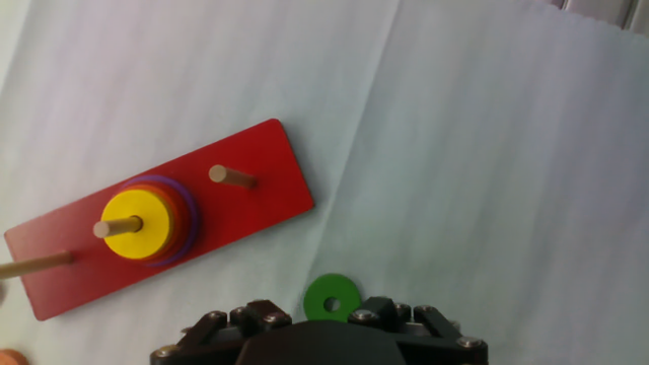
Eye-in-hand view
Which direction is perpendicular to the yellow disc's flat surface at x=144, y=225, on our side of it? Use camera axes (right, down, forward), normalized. (-0.03, -0.08, -1.00)
